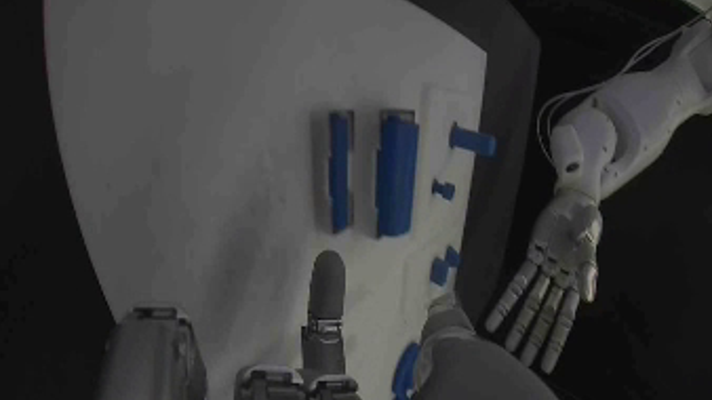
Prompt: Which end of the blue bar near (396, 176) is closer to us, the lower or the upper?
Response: the upper end

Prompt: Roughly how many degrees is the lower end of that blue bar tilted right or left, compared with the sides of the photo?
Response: left by 3°

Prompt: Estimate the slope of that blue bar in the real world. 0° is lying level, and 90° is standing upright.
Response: 3°

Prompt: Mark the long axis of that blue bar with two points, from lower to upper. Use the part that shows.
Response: (392, 235) and (399, 115)

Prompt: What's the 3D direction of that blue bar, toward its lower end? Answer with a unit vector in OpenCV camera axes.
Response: [0.00, 0.94, 0.35]

